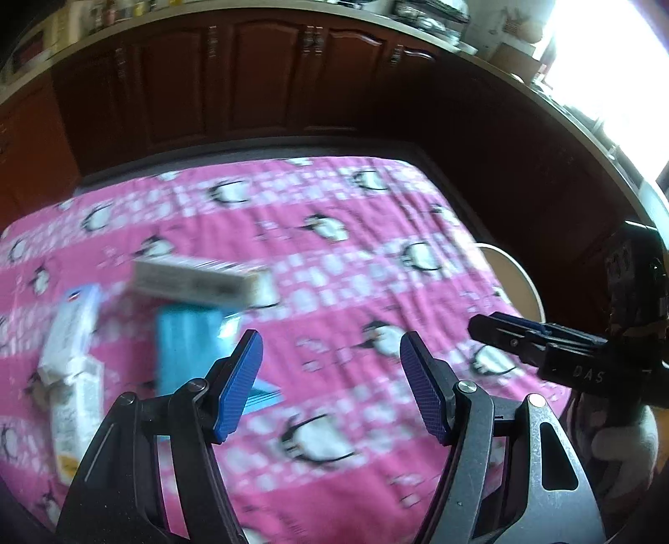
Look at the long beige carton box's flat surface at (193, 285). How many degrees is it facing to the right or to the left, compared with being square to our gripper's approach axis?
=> 6 degrees right
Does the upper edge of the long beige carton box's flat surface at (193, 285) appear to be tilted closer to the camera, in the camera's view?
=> yep
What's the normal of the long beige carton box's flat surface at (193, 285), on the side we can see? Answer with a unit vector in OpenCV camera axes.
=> (0.12, 0.09, -0.99)
